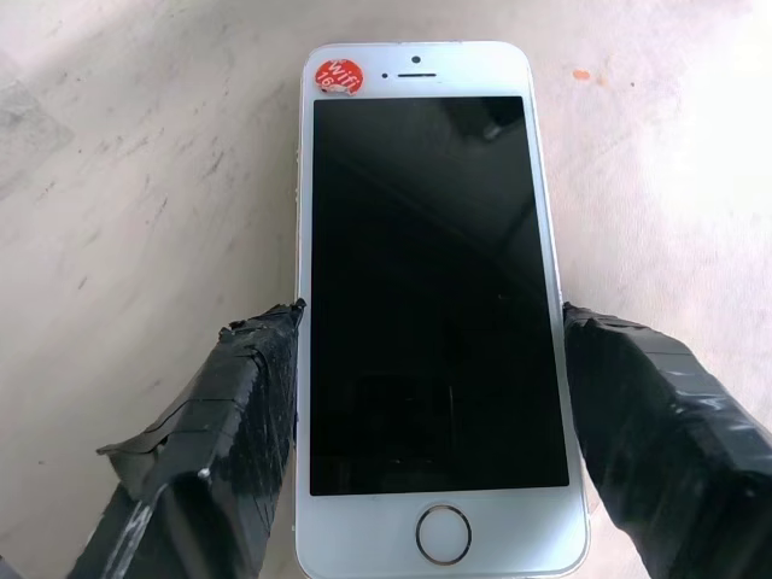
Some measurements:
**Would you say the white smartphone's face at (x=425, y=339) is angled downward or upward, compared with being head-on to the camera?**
up

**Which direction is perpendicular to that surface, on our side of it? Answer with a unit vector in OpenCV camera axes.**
[0.02, -0.31, -0.95]

